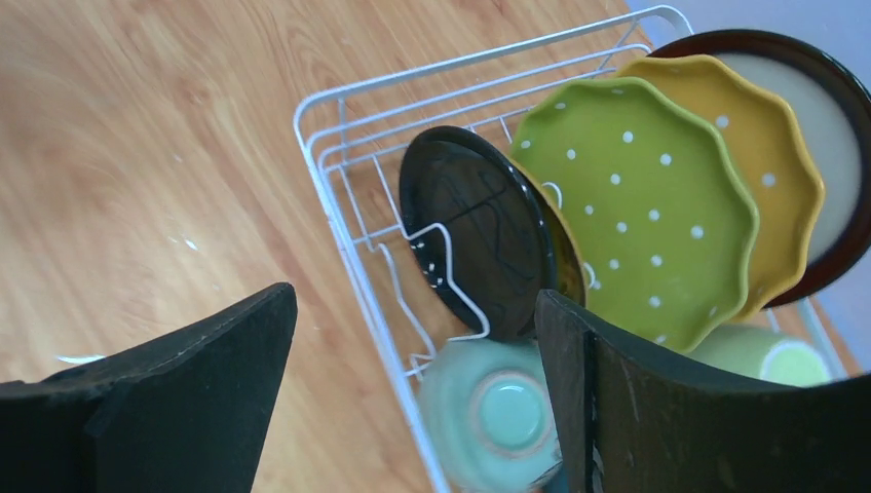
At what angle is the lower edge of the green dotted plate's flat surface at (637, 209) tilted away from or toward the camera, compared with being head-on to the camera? 16 degrees away.
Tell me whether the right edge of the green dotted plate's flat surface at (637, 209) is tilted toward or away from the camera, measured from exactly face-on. Toward.
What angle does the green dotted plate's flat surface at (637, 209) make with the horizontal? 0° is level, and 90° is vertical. 75 degrees.
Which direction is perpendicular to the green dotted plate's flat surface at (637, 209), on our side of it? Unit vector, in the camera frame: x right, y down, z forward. x=-0.82, y=0.28, z=-0.51
